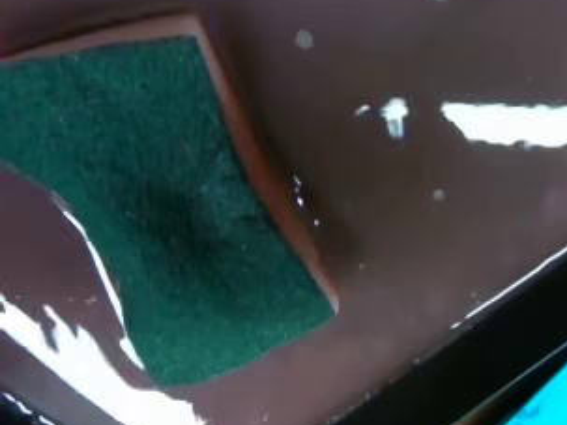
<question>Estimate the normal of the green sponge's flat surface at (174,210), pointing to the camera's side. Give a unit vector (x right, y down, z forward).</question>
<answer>(-0.04, 0.24, -0.97)</answer>
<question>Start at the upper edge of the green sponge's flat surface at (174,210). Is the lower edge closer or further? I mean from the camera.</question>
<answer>further</answer>
